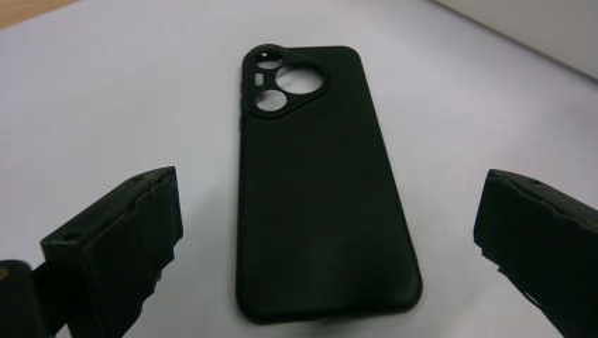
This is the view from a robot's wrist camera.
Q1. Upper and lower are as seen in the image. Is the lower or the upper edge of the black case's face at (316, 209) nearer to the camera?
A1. lower

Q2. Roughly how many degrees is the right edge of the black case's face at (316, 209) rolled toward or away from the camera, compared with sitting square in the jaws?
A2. 1° away

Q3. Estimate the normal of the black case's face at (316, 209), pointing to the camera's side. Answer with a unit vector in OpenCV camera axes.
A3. x=0.02, y=-0.52, z=-0.86

